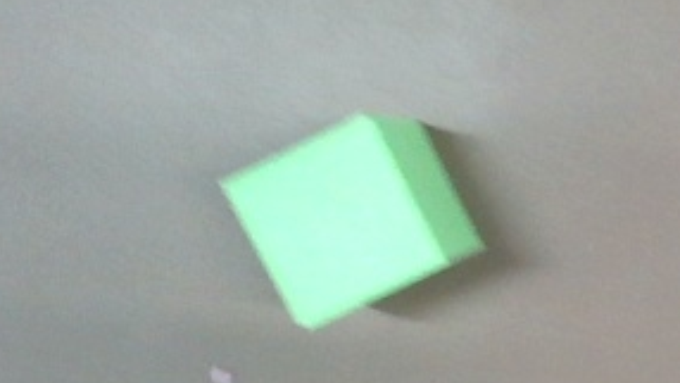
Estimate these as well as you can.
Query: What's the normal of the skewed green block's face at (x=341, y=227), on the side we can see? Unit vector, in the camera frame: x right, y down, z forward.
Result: (-0.35, 0.04, -0.93)
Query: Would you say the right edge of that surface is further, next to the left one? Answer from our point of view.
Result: No
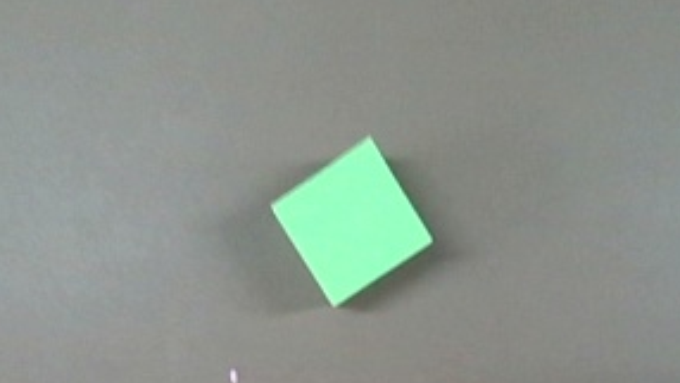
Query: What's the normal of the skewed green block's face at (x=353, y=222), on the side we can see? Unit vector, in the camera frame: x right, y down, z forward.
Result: (0.02, -0.12, -0.99)
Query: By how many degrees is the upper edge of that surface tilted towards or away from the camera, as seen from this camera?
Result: Away by 5 degrees
